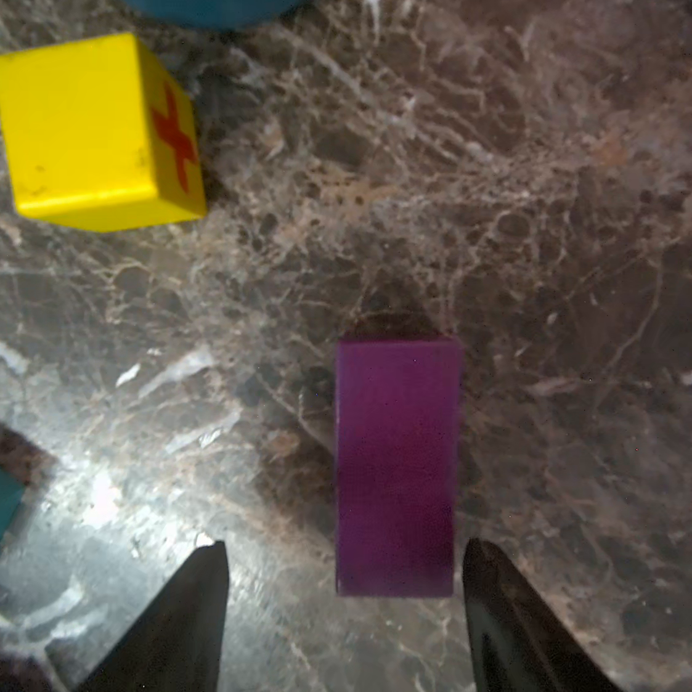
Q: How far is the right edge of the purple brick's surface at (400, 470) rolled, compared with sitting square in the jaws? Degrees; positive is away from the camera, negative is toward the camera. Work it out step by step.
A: Normal (right, down, forward): (-0.02, 0.13, -0.99)
Line between the fingertips: (1.00, 0.01, 0.01)
Result: -2
